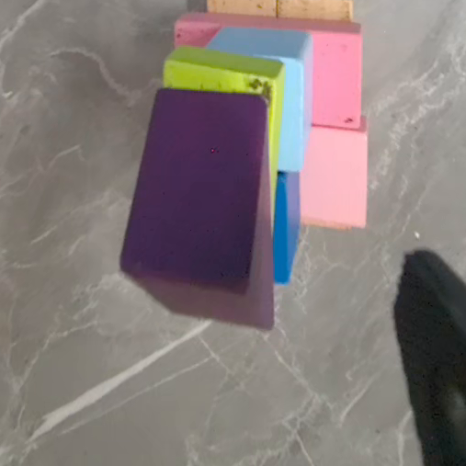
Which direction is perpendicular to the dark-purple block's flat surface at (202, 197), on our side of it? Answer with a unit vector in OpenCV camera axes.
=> x=-0.17, y=-0.14, z=-0.97
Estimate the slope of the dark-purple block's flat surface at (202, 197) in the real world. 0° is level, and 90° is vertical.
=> 37 degrees
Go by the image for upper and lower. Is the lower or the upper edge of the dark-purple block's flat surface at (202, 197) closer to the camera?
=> the lower edge
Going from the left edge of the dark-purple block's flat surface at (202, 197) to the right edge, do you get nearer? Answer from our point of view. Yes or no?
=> yes
